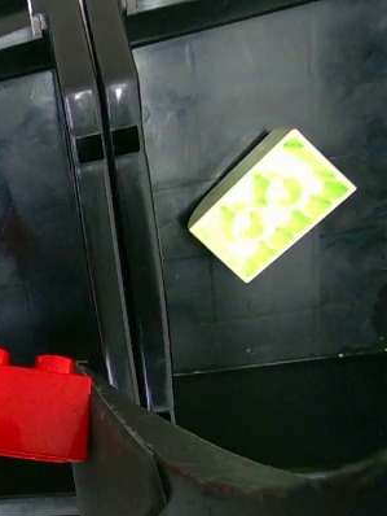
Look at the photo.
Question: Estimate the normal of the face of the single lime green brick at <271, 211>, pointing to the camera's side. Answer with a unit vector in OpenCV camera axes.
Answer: x=0.05, y=0.25, z=-0.97

